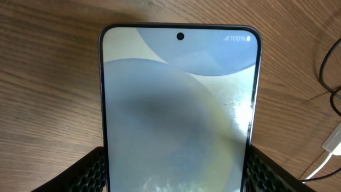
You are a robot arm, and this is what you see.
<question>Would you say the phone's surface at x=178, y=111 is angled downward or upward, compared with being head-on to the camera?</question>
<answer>Downward</answer>
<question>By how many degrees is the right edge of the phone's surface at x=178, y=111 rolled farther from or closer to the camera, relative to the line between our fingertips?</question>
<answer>0 degrees</answer>
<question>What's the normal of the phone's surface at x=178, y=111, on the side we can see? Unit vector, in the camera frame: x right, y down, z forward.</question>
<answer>[-0.01, 0.21, -0.98]</answer>
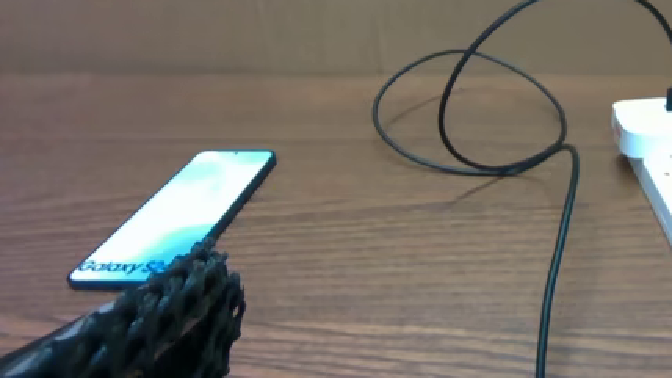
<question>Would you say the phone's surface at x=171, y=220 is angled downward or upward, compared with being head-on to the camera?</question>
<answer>Upward</answer>
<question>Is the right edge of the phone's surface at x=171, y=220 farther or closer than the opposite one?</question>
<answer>Closer</answer>
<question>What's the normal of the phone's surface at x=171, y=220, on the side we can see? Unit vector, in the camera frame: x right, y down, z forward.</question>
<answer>[-0.19, -0.81, -0.56]</answer>
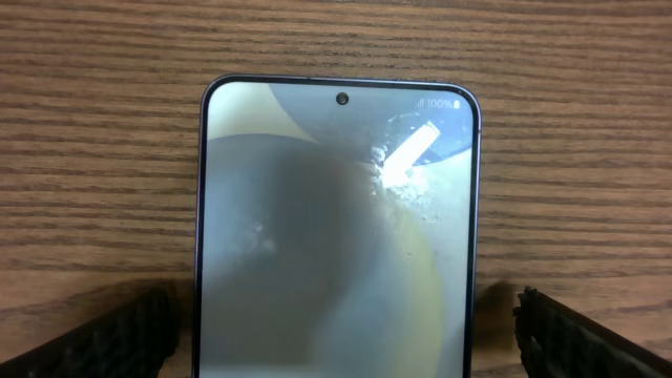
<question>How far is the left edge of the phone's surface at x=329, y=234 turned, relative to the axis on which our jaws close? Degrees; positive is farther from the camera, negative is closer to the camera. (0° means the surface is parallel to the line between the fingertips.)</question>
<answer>-3</answer>
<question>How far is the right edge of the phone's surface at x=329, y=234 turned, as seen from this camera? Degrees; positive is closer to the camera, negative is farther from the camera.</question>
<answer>-1</answer>
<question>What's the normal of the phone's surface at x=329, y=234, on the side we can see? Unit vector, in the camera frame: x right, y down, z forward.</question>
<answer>[0.04, 0.02, -1.00]</answer>
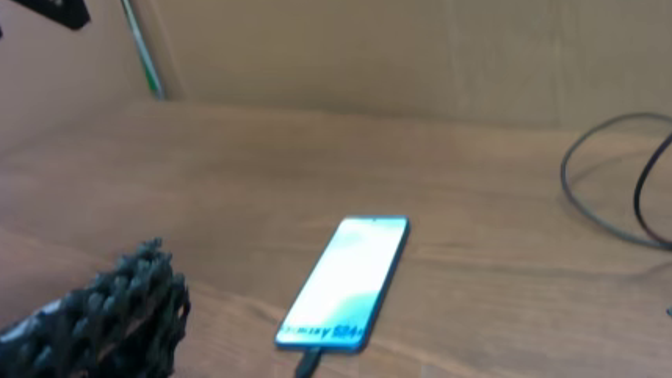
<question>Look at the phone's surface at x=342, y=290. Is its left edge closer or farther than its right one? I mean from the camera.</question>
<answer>Farther</answer>
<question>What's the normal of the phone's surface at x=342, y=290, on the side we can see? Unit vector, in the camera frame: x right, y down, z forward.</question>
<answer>[-0.25, -0.84, -0.49]</answer>
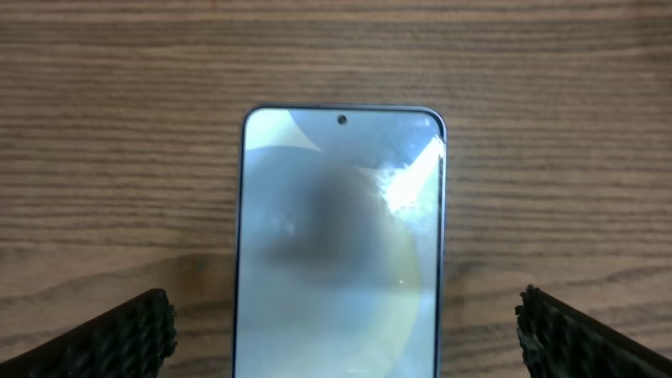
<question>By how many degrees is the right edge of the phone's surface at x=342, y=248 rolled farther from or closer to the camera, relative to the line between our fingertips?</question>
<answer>Closer to the camera by 2 degrees</answer>
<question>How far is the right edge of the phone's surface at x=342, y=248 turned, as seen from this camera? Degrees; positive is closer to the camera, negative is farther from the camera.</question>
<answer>1</answer>
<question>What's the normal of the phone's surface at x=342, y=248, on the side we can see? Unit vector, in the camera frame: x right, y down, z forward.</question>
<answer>[-0.04, -0.07, -1.00]</answer>
